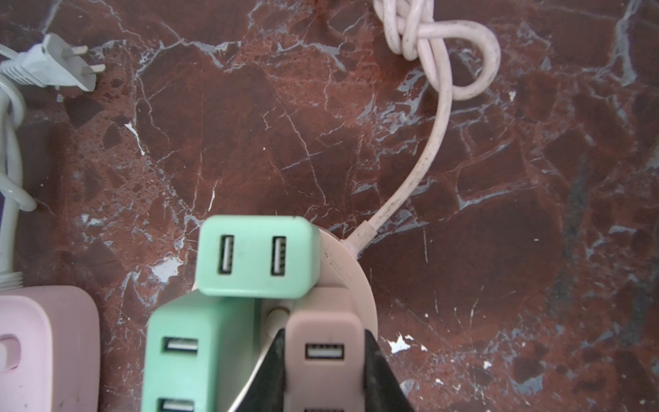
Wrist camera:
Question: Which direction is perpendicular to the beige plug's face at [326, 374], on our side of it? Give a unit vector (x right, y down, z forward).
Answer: (0.05, -0.09, -0.99)

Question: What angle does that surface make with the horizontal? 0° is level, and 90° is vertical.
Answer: 5°

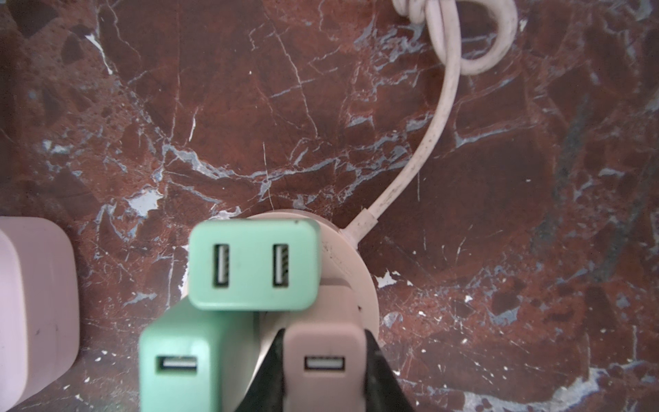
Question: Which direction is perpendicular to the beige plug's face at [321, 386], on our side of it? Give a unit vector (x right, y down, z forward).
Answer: (0.03, 0.04, -1.00)

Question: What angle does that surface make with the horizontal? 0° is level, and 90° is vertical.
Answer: 1°

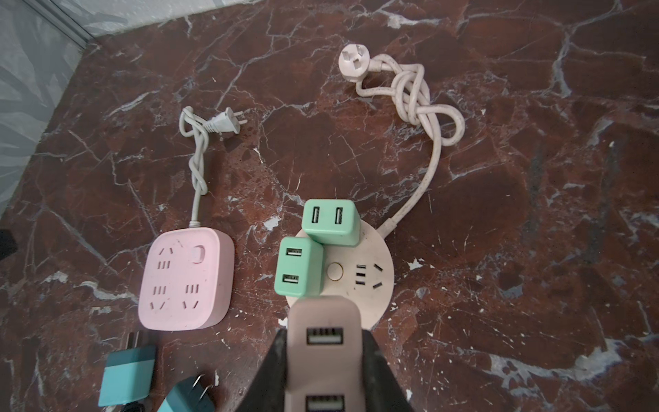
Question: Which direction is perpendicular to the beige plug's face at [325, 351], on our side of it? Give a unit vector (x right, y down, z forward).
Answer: (0.04, -0.28, -0.96)

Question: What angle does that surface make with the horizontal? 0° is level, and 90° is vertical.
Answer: 16°

